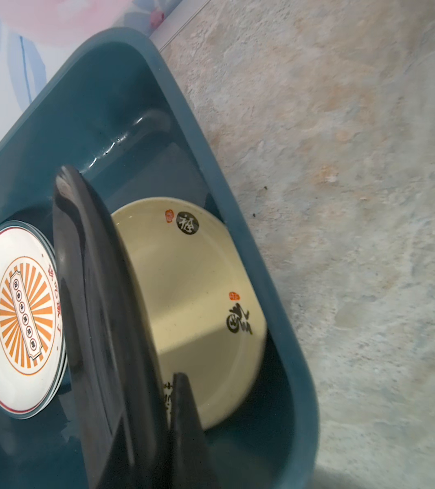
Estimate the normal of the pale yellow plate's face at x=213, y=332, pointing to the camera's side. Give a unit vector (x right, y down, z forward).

(-0.41, -0.06, -0.91)

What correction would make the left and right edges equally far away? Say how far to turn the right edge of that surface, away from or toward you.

turn it 26 deg away from me

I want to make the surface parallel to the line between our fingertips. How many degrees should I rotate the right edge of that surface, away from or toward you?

turn it 38 deg away from me

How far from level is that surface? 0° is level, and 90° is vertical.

6 deg

